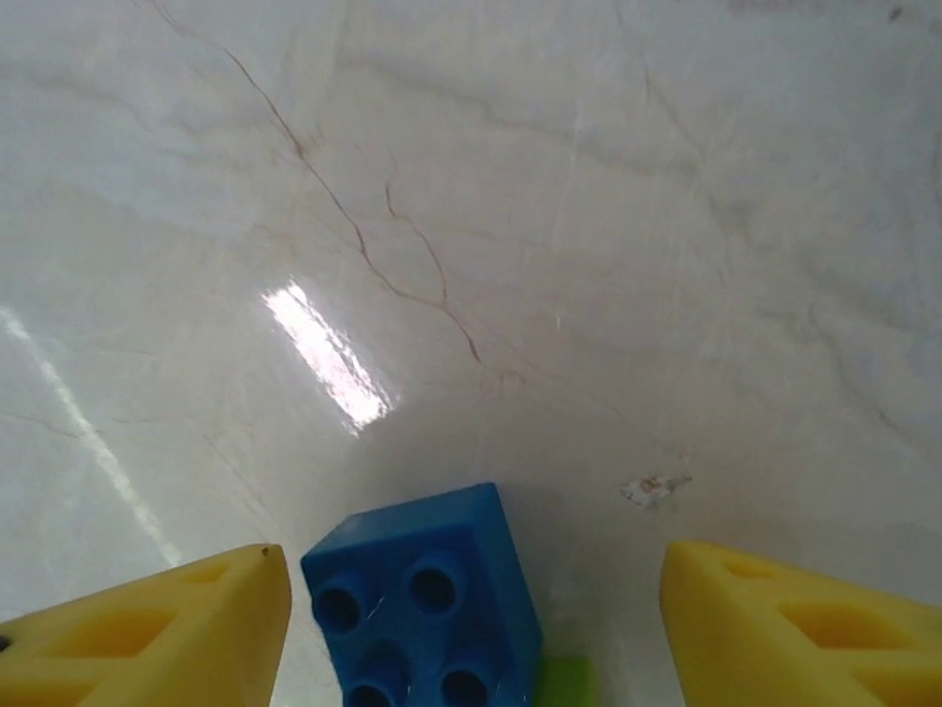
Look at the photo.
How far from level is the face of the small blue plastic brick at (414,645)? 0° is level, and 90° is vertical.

3°.

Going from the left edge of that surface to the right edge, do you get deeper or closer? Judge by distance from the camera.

Closer.

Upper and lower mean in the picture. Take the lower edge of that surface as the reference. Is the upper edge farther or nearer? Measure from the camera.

Nearer.

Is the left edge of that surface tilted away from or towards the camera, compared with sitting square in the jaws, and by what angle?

10° away.

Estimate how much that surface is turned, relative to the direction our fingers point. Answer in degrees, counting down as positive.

-19

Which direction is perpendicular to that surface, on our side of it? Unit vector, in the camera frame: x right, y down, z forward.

[-0.17, 0.12, -0.98]

